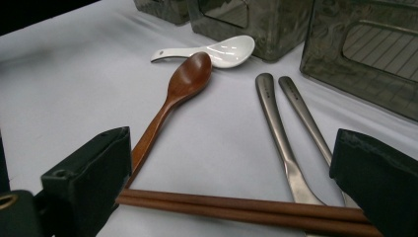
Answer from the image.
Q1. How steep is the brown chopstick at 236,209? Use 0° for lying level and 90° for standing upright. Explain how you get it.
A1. Ends: right 380,226; left 117,195
Axis, left to right (right, down, forward): [0.97, 0.02, -0.23]
Up: [-0.16, -0.67, -0.73]
Result: 0 degrees

